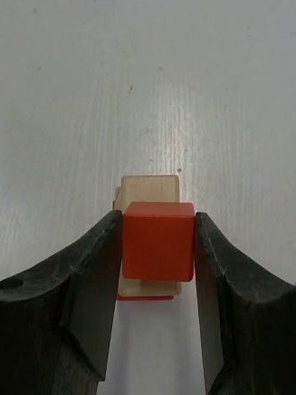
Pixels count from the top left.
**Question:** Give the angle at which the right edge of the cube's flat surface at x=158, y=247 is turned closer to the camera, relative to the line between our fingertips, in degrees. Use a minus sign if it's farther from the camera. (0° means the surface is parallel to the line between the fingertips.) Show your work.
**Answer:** Normal (right, down, forward): x=-0.11, y=0.22, z=-0.97
Line between the fingertips: x=1.00, y=0.01, z=-0.07
Result: 2

